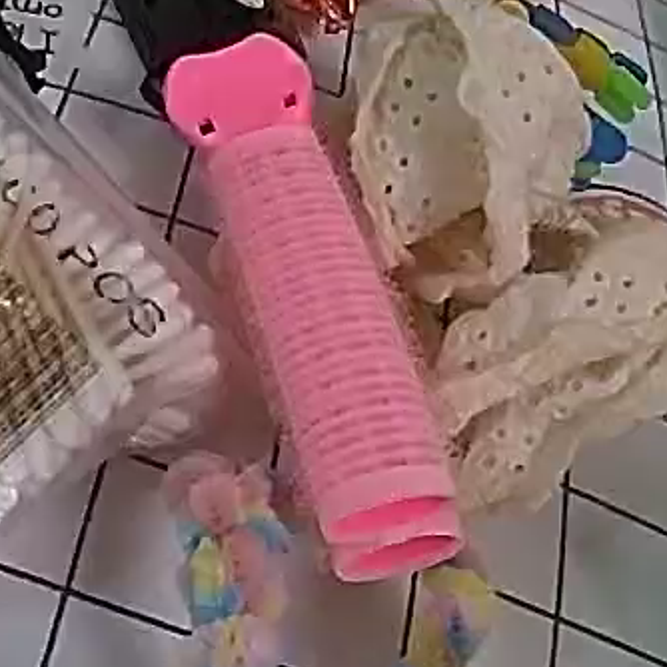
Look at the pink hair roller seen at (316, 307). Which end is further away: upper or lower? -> the upper end
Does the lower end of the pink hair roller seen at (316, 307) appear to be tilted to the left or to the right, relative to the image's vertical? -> to the right
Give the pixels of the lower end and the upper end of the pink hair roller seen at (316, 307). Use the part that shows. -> (397, 578) and (218, 44)
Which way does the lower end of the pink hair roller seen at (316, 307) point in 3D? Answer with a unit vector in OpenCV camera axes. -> x=0.23, y=0.74, z=-0.63
